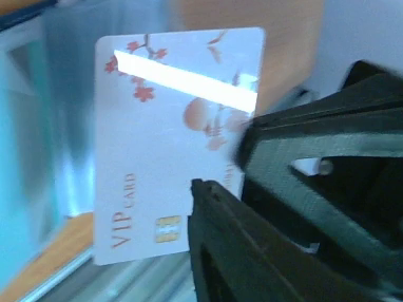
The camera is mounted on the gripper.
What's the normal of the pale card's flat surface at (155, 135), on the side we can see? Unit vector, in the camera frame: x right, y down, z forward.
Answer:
[0.41, 0.48, -0.78]
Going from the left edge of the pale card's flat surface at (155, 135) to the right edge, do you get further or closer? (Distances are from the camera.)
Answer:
further
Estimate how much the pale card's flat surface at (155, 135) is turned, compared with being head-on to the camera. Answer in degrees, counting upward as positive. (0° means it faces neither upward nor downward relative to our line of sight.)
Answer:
-29
